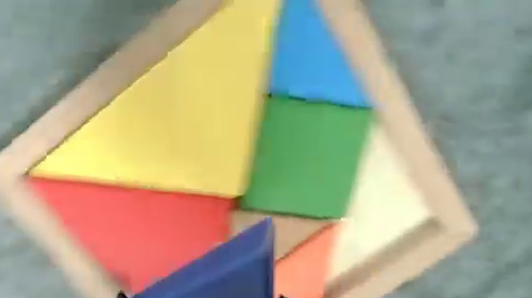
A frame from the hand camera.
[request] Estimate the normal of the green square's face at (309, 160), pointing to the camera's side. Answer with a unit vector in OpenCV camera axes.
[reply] (0.10, 0.10, -0.99)
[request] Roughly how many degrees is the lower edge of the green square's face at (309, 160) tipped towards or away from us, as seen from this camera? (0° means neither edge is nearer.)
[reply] Away from us by 8 degrees.
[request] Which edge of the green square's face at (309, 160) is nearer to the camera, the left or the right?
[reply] The left edge.
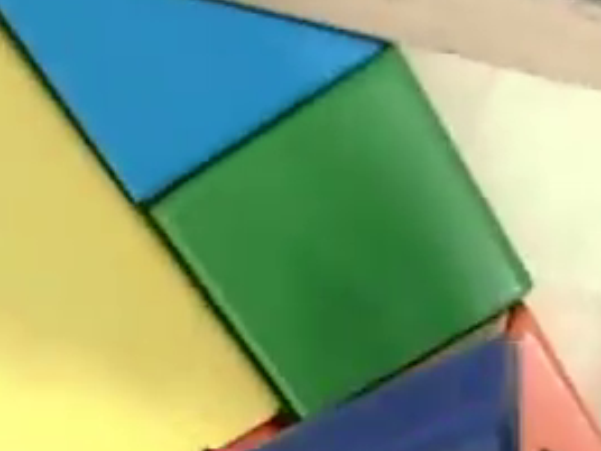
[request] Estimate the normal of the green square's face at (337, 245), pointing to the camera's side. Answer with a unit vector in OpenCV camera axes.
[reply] (0.00, 0.34, -0.94)
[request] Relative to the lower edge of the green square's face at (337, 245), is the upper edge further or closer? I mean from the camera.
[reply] Closer.
